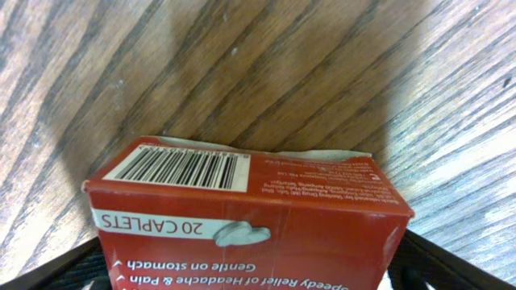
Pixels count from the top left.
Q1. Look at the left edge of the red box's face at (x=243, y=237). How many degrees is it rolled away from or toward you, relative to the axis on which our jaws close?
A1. toward by 1°

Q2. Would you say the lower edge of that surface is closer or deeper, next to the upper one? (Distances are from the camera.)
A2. deeper

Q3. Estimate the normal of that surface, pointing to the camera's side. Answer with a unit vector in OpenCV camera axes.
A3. [0.02, 0.41, -0.91]

